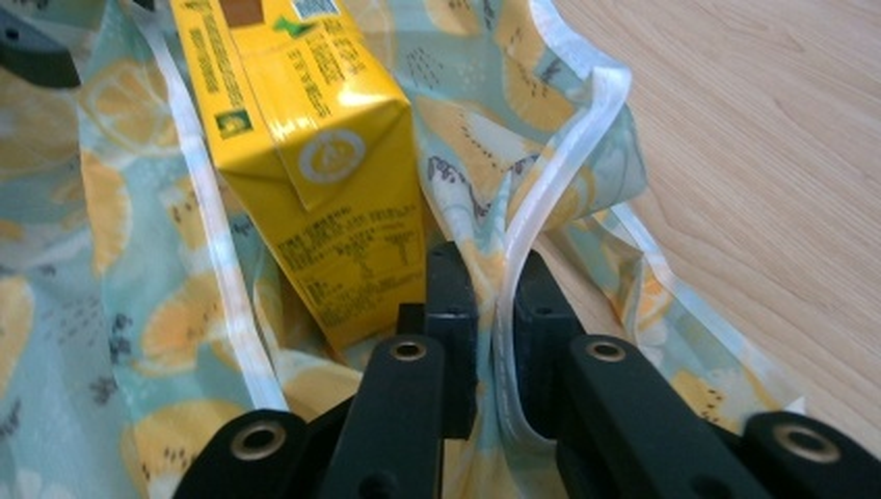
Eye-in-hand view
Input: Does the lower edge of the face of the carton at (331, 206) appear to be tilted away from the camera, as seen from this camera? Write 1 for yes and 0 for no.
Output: 1
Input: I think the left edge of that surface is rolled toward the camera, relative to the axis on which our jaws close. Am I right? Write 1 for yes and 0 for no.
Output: 1
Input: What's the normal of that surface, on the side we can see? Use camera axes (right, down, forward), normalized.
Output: [0.44, 0.77, -0.46]
